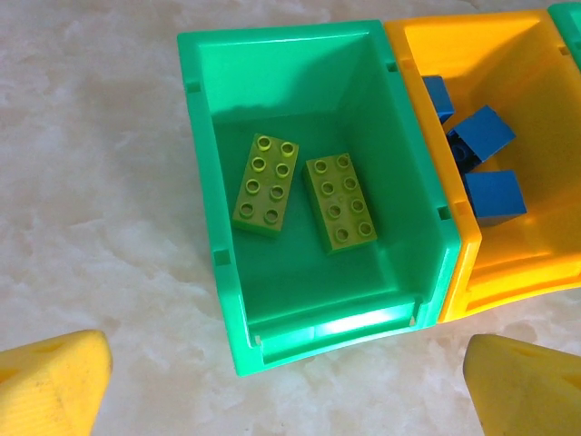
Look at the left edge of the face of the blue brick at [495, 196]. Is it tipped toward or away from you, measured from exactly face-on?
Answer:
Toward
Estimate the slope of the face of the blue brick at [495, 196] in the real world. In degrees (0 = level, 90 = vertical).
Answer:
1°
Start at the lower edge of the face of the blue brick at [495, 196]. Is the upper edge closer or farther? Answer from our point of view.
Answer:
Farther
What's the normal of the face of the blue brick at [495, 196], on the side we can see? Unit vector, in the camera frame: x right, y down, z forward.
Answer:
[0.13, -0.27, -0.95]
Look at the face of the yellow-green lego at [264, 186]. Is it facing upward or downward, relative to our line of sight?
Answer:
Up
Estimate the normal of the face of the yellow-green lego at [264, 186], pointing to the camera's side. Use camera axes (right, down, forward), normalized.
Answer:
[0.17, -0.27, -0.95]
